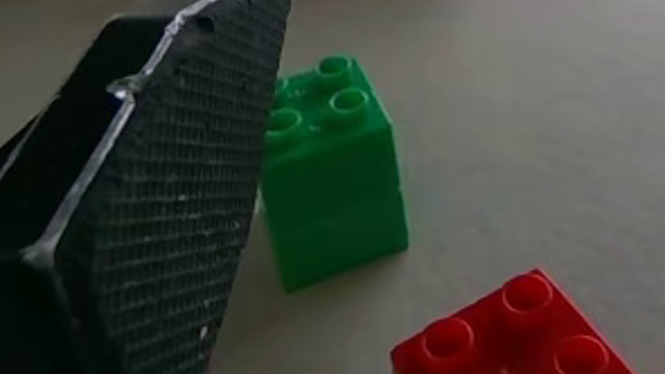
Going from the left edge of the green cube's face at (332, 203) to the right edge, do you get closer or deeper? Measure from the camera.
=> deeper
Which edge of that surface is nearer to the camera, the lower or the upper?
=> upper
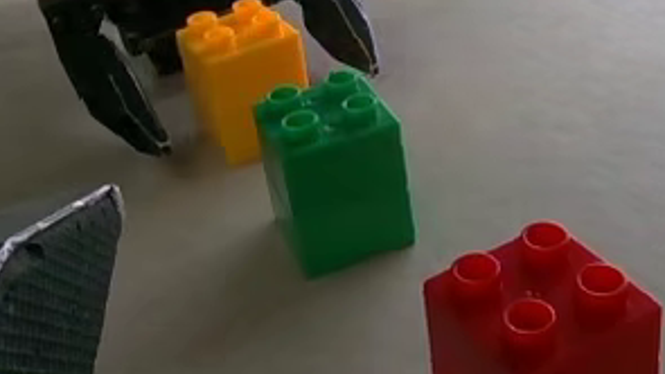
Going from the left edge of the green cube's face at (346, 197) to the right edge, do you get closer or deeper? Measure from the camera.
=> deeper
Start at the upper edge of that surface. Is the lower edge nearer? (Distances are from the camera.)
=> no
